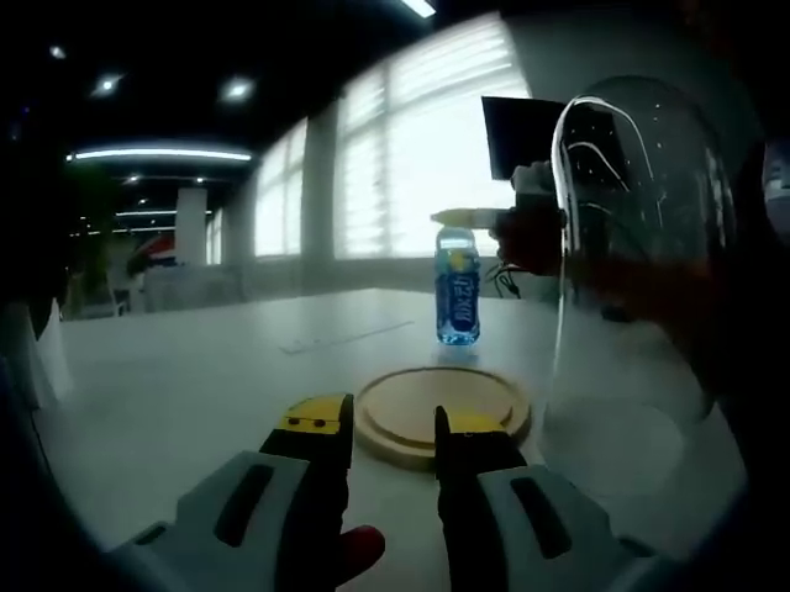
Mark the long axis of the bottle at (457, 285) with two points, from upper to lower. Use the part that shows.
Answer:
(455, 226) and (456, 344)
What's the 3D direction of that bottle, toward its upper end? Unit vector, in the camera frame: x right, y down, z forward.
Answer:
[-0.03, -0.99, -0.12]
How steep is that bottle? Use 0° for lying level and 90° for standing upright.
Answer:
90°.
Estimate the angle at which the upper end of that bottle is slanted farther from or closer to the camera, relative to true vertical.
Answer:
0°.
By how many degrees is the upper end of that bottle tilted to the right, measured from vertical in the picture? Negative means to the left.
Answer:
0
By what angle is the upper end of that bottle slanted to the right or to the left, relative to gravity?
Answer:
0°.
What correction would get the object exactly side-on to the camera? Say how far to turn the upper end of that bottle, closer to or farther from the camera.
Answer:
Turn it farther from the camera by 5°.
